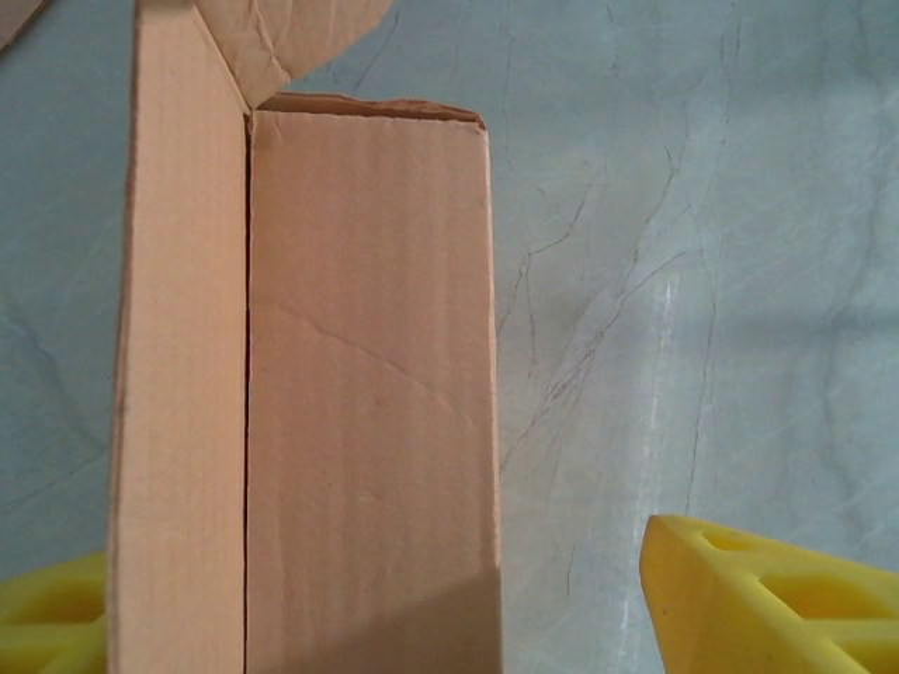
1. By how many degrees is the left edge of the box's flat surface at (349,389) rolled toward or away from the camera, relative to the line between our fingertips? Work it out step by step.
Normal (right, down, forward): [0.21, -0.15, -0.97]
Line between the fingertips: [1.00, -0.01, 0.01]
Result: Toward the camera by 11°
